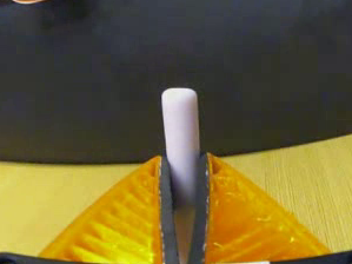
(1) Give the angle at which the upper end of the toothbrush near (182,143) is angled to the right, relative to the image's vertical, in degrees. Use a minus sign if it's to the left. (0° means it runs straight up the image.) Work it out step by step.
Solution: Ends: upper (179,88); lower (186,198)
Result: -4
